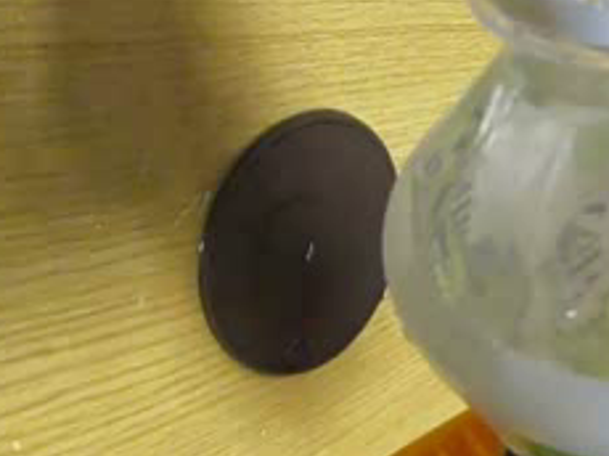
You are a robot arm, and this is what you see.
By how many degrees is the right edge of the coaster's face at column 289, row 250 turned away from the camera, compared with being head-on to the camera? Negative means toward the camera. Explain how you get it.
Normal (right, down, forward): [0.74, 0.19, -0.64]
Result: 49
